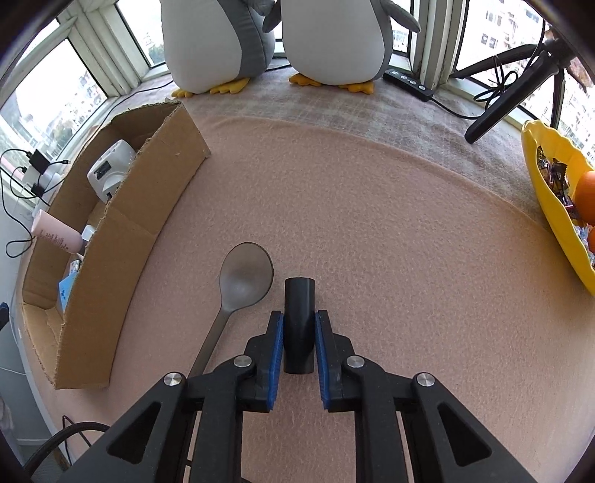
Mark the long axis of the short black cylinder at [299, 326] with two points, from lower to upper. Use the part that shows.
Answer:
[298, 374] and [300, 277]
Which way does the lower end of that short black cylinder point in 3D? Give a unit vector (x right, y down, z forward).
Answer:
x=-0.02, y=0.95, z=-0.30
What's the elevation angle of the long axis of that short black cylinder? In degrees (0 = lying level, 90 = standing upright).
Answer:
6 degrees.
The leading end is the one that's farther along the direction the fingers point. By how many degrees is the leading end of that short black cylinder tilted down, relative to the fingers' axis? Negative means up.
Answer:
-62
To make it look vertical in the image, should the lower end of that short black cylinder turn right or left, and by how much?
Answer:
Turn it 1 degree right.
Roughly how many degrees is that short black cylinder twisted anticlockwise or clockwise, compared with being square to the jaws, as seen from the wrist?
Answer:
1 degree clockwise.
